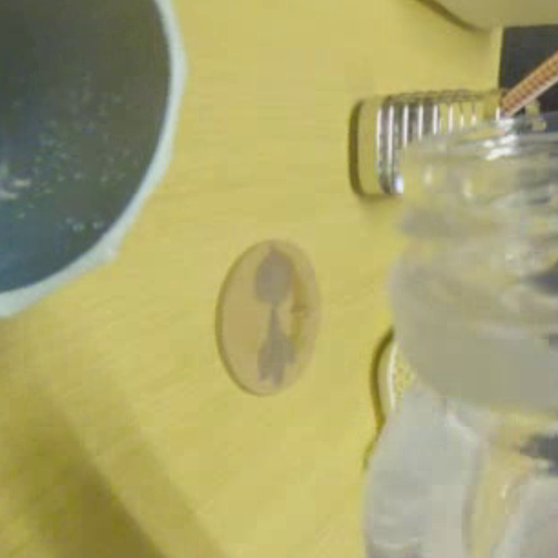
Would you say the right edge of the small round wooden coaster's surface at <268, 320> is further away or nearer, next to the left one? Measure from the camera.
Further away.

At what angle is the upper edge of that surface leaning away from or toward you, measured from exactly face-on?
4° away.

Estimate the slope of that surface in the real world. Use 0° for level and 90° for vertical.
2°.

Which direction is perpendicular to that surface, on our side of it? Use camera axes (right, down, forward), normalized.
x=0.75, y=-0.08, z=-0.66

